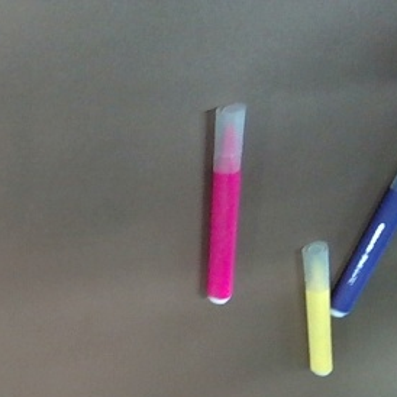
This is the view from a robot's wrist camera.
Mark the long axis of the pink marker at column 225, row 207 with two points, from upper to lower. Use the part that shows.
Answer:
column 231, row 104 and column 219, row 303
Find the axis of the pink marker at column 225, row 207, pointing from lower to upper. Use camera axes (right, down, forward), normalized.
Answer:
[-0.02, -0.89, -0.46]
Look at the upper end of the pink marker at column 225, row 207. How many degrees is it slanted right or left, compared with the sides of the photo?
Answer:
3 degrees right.
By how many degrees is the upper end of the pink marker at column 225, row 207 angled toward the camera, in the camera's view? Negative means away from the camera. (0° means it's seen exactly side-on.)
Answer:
29
